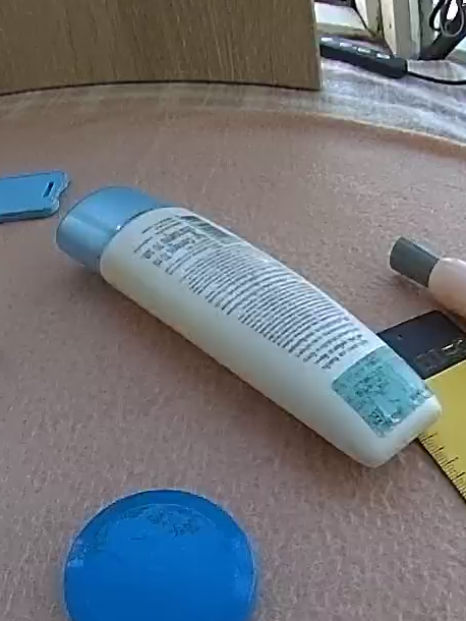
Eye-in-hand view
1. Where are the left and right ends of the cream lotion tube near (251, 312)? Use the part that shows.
(67, 204) and (416, 446)
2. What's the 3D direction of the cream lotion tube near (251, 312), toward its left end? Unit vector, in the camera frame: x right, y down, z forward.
[-0.71, -0.50, 0.49]
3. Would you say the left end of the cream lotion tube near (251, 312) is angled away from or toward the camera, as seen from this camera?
Away
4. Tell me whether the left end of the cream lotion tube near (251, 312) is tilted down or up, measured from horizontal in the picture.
Up
